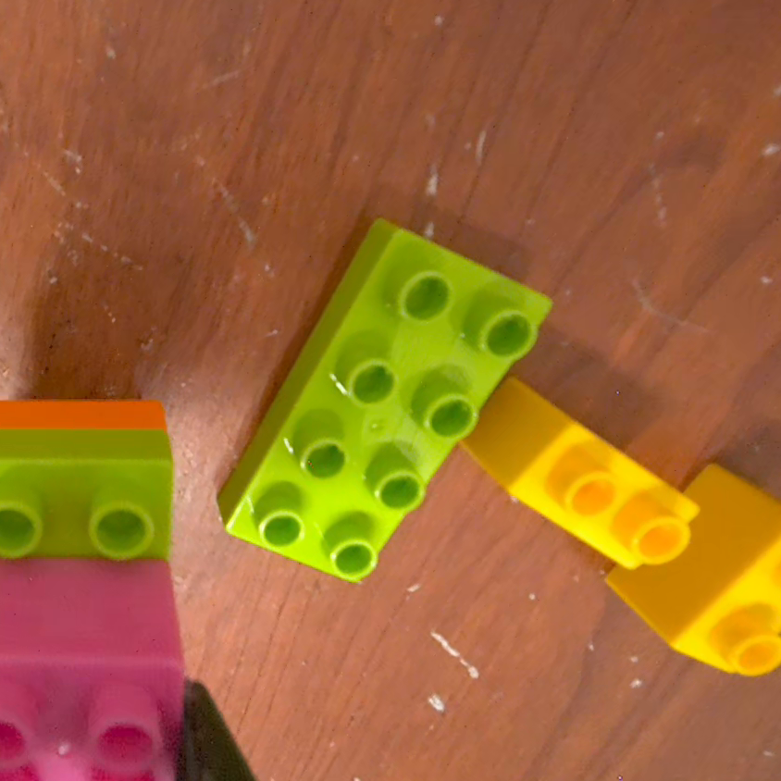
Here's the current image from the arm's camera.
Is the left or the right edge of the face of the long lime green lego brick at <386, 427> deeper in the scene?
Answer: the right edge
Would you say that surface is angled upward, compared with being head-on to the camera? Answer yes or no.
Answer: no
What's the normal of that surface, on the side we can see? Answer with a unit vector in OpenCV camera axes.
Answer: x=0.35, y=0.37, z=-0.86
